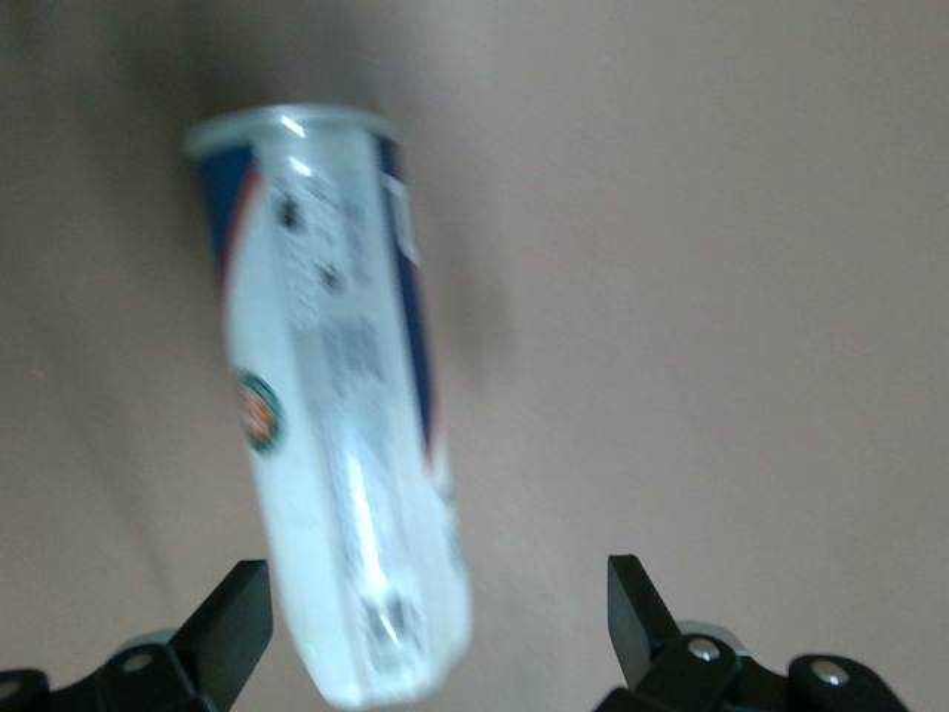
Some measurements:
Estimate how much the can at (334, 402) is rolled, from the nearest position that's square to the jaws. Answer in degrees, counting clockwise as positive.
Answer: -6
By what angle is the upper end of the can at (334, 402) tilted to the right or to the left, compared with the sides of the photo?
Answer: 9 deg left
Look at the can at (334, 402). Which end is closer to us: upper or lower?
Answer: upper
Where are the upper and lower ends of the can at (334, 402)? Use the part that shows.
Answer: (288, 105) and (384, 709)
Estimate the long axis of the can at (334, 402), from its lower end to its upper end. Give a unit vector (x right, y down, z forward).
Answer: (-0.12, -0.98, -0.14)
